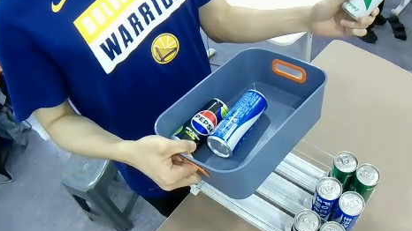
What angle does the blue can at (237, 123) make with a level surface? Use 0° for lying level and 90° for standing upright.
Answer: 0°.
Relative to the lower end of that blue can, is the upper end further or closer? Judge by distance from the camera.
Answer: Further.
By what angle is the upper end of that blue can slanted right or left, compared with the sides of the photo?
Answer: Right by 38°.
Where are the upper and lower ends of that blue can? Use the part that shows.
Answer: (261, 93) and (214, 153)
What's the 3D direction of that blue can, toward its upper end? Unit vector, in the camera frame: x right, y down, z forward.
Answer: (0.58, -0.68, 0.45)
